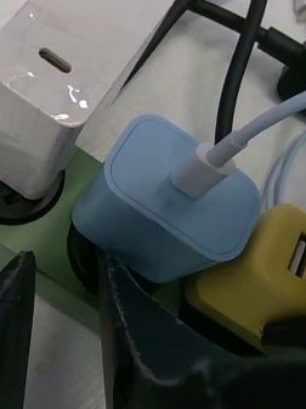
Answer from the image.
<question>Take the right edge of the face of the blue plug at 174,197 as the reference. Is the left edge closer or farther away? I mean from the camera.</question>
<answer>Closer.</answer>
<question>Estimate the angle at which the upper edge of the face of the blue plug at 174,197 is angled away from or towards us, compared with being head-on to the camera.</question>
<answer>16° away.</answer>
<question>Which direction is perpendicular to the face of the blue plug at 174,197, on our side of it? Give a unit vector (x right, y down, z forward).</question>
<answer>[0.32, -0.24, -0.92]</answer>
